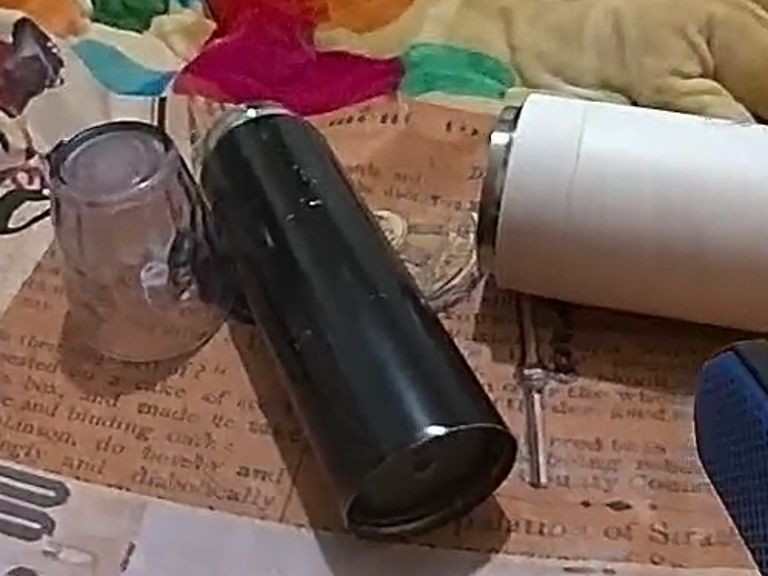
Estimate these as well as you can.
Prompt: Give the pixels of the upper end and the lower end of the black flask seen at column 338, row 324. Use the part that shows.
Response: column 231, row 118 and column 448, row 527

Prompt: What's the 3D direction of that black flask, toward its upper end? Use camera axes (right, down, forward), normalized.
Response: x=-0.39, y=-0.66, z=0.64

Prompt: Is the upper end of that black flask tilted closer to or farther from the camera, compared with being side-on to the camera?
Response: Farther from the camera.

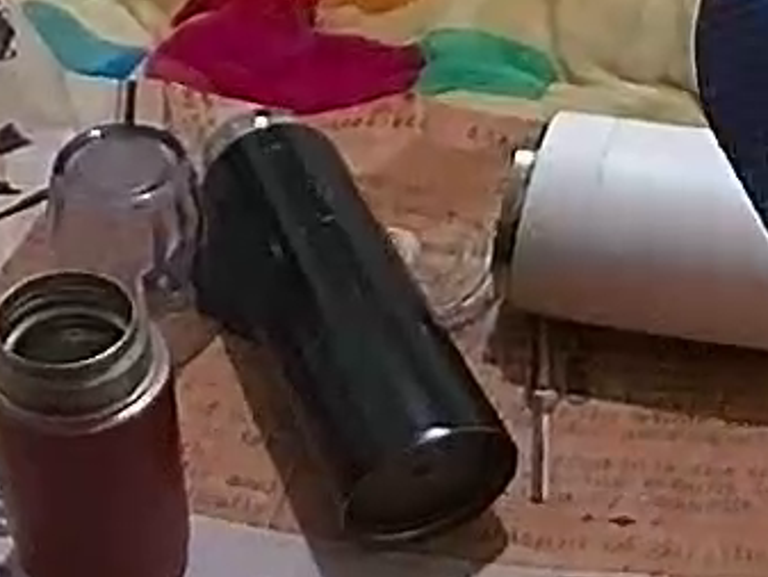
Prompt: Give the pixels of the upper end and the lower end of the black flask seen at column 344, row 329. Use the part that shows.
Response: column 229, row 130 and column 459, row 524

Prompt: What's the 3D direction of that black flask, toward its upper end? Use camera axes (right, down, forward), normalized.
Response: x=-0.39, y=-0.63, z=0.67

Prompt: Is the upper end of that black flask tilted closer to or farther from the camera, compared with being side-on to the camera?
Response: Farther from the camera.

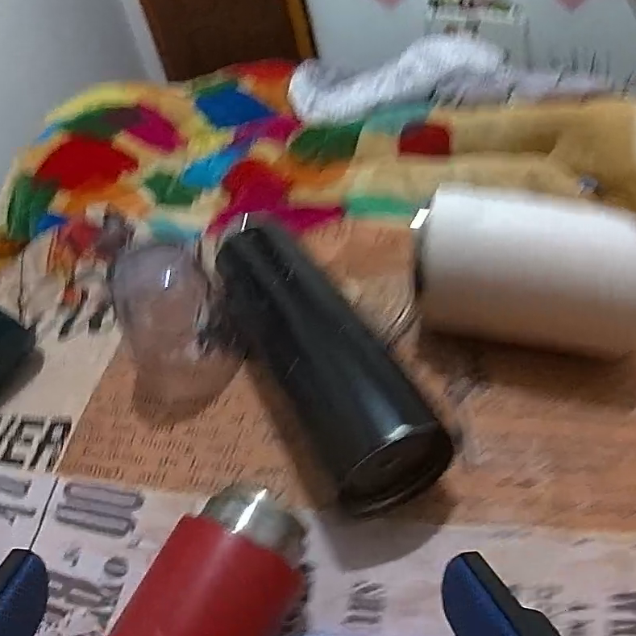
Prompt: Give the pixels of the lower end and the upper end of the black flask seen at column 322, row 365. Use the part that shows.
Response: column 415, row 498 and column 224, row 236

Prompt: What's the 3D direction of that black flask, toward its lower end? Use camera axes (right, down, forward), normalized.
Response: x=0.44, y=0.53, z=-0.72

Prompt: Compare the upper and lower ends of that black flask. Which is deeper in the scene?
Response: The upper end.

